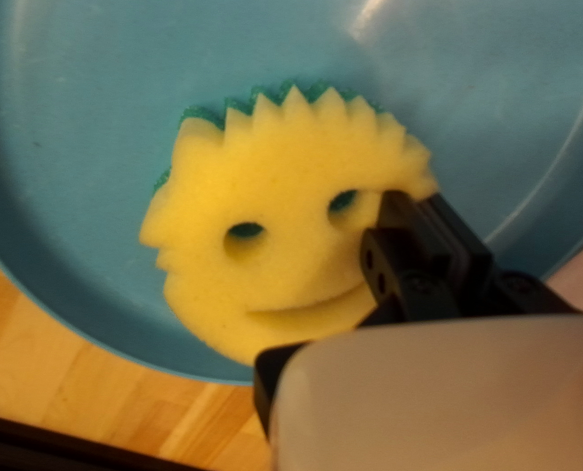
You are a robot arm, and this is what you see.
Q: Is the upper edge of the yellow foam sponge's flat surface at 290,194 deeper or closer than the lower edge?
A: Closer
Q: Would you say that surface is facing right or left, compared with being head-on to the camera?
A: Right
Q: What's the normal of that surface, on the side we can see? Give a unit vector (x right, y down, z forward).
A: x=0.19, y=0.47, z=-0.86
